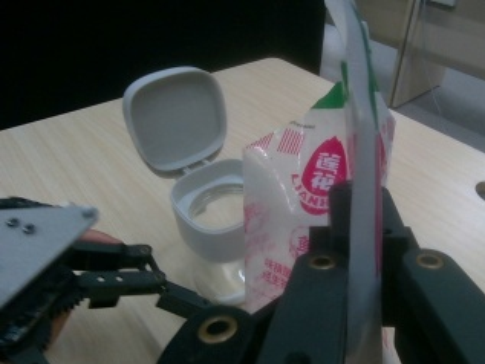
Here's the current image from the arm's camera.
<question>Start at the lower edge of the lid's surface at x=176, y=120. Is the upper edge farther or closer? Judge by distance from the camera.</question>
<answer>closer</answer>
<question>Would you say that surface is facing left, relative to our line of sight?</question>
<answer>no</answer>
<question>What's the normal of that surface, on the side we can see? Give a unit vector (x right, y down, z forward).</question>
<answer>x=0.63, y=0.44, z=-0.64</answer>
